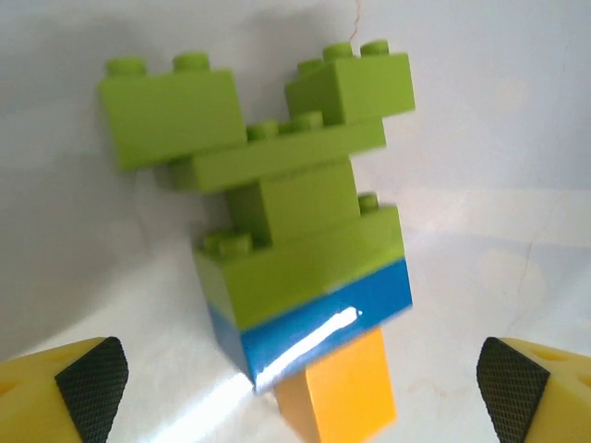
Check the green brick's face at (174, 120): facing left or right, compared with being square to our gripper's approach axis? right
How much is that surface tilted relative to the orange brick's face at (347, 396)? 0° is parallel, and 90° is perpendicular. 2 degrees
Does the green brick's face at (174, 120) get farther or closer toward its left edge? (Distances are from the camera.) closer
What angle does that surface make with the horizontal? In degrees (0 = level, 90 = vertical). 3 degrees
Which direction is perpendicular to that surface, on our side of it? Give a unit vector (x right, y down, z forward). (0.50, 0.03, -0.86)
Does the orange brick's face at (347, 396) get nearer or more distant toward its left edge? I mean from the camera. nearer
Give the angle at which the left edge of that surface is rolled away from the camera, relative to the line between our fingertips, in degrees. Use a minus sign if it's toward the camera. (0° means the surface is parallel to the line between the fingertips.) -29
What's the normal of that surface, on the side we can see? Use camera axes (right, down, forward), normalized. (0.48, 0.06, -0.88)
